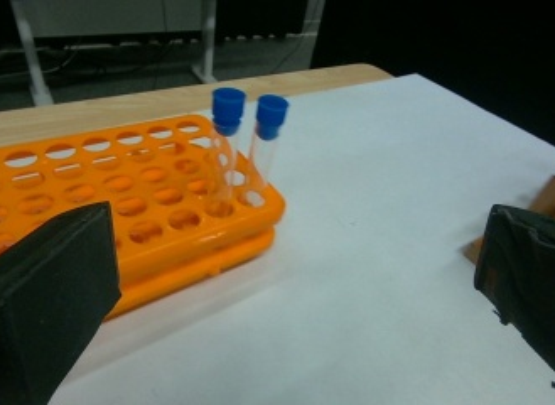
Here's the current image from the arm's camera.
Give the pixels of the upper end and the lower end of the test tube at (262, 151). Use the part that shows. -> (275, 95) and (251, 205)
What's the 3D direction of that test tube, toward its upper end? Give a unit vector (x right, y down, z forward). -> (0.20, -0.68, -0.70)
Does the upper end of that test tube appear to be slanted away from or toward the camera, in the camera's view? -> Toward
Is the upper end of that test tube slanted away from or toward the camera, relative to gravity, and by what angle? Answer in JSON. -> {"direction": "toward", "degrees": 4}
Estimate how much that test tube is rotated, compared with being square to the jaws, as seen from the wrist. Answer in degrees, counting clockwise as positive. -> 11
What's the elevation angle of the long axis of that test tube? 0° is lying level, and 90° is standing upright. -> 85 degrees
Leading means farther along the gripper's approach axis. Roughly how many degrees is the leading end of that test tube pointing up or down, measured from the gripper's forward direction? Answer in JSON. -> {"direction": "down", "degrees": 61}
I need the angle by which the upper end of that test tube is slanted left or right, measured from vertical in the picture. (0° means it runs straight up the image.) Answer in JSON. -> {"direction": "right", "degrees": 12}
